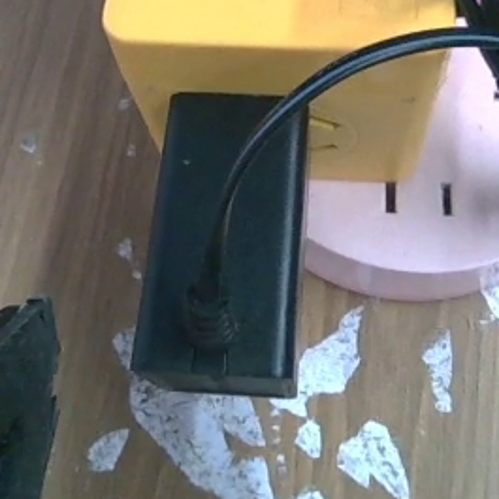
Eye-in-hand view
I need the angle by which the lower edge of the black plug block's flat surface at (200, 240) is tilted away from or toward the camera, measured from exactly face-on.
Toward by 15 degrees.

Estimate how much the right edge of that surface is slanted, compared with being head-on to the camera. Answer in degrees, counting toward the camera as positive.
9

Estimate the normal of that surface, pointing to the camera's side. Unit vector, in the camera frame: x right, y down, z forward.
(-0.10, -0.25, -0.96)

